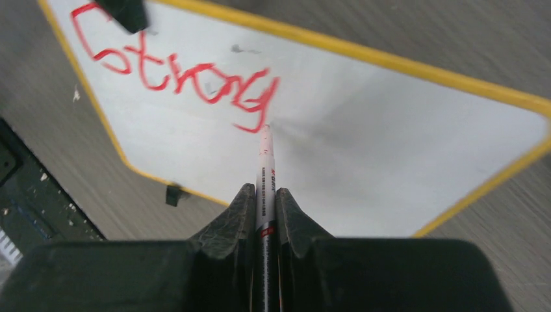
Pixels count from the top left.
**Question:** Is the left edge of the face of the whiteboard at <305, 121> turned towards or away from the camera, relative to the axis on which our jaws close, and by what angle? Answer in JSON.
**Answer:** {"direction": "away", "degrees": 18}

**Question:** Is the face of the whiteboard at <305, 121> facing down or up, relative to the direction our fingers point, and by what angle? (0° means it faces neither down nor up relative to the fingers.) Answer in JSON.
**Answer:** {"direction": "none", "degrees": 0}

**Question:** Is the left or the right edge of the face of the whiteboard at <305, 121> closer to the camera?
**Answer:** right

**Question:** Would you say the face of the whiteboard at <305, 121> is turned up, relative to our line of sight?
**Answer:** no

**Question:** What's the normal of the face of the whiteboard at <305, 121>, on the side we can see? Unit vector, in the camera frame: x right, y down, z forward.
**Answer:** (-0.30, 0.73, -0.62)

